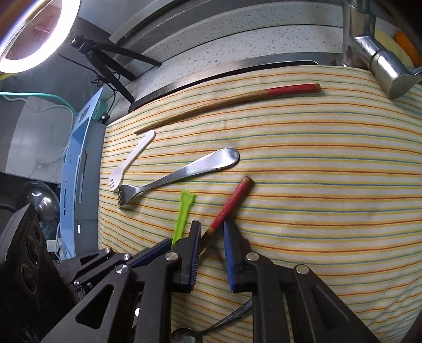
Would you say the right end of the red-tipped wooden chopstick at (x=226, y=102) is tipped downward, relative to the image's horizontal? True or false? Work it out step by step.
Ends: right (x=320, y=88); left (x=134, y=134)
Result: False.
